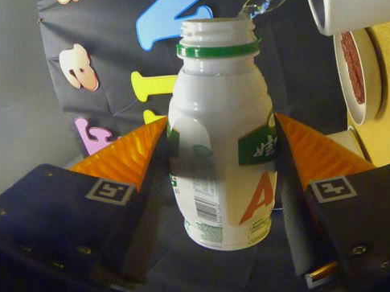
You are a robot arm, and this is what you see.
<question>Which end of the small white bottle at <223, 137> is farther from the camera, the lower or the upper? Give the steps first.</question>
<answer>Ends: upper <218, 18>; lower <231, 249>
Axis, lower to upper (right, down, forward): x=-0.06, y=-0.91, z=-0.41
Result: Lower</answer>
